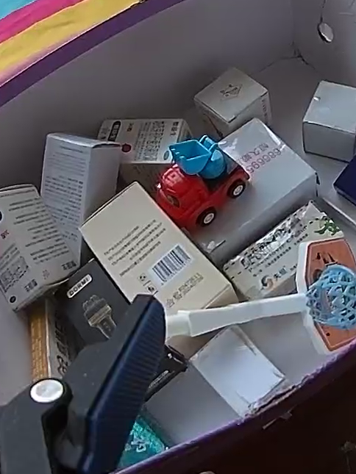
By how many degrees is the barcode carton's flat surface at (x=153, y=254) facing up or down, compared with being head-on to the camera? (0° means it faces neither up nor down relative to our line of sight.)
23 degrees up

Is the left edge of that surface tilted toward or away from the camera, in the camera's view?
away from the camera

